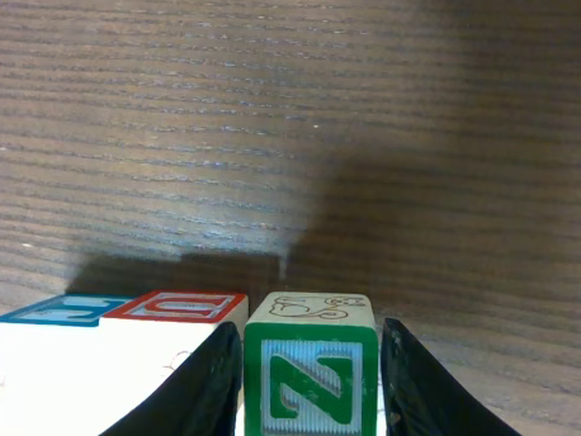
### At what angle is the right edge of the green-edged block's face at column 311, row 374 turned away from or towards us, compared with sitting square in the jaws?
Away by 1°.

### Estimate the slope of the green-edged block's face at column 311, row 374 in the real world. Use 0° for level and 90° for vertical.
6°.

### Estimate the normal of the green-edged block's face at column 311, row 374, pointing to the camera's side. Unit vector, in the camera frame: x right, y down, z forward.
x=-0.03, y=0.01, z=-1.00

